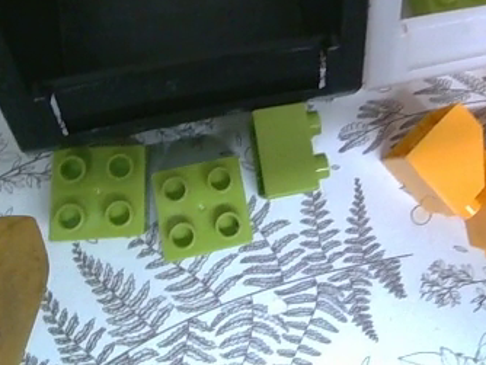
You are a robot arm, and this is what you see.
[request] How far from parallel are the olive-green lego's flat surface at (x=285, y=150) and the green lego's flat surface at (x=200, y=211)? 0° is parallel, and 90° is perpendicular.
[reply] 3 degrees.
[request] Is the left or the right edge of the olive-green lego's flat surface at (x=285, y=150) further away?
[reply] Right.
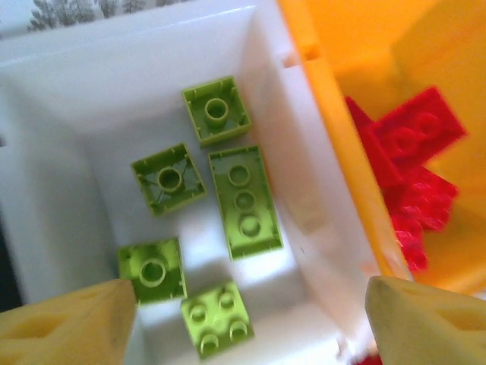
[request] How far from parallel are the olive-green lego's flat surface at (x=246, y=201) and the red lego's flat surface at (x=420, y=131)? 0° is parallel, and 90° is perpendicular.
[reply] 2 degrees.
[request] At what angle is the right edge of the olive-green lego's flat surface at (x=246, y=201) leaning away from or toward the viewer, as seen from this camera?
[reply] Away by 6 degrees.
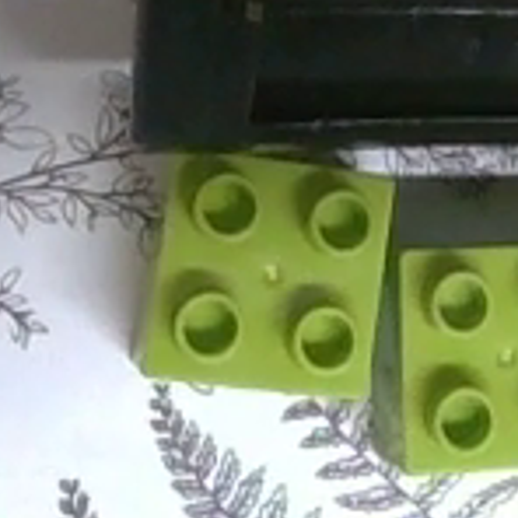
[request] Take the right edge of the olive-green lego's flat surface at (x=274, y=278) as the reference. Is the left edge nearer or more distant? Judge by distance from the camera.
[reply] Nearer.
